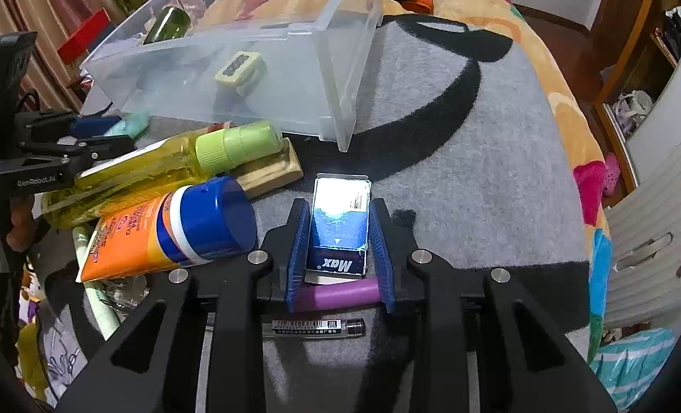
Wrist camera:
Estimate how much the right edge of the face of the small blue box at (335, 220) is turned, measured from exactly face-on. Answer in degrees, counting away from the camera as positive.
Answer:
-7
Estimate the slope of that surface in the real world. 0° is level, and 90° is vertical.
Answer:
5°
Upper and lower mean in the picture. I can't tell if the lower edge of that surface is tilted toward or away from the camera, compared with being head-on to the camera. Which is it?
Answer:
toward
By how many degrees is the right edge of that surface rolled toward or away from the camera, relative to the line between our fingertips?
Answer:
toward by 7°
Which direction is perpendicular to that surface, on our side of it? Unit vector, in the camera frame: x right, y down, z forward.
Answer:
(-0.10, -0.26, -0.96)
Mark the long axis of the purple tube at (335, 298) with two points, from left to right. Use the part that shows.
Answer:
(289, 302) and (380, 290)
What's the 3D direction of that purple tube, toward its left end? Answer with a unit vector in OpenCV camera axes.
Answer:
(-0.99, 0.17, 0.02)
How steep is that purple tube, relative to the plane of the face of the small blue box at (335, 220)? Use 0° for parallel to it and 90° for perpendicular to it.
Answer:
2°
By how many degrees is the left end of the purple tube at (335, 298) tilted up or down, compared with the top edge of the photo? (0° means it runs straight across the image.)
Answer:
down by 7°
